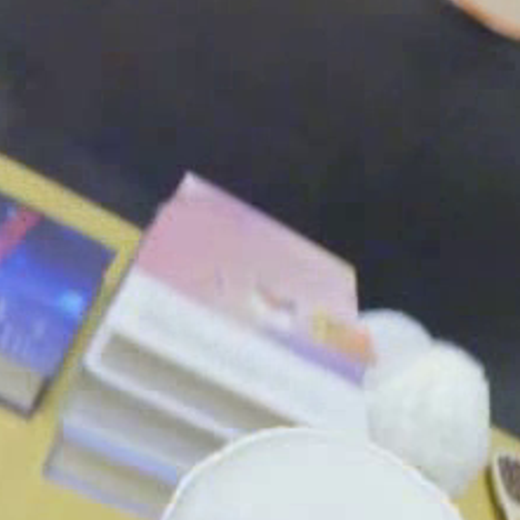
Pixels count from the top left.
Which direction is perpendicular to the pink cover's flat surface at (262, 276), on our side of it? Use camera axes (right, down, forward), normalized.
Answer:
[0.54, -0.75, -0.39]
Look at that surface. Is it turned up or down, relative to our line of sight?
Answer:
up
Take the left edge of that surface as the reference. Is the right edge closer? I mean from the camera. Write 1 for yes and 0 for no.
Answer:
0
